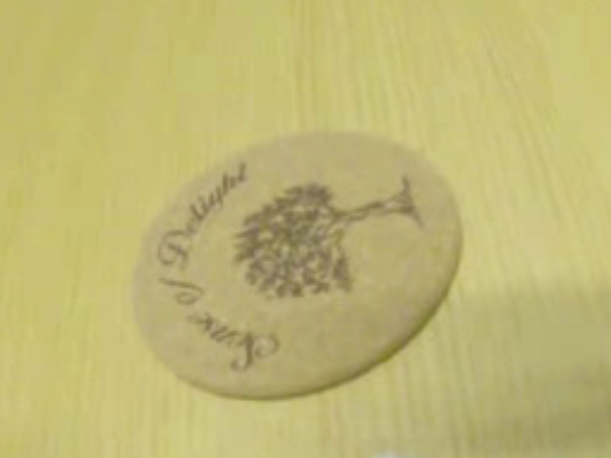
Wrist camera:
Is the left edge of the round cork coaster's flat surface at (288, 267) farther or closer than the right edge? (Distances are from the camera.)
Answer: Farther
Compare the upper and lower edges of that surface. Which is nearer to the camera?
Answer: Lower
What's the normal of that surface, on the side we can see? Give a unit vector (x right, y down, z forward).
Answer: x=-0.29, y=-0.62, z=-0.73
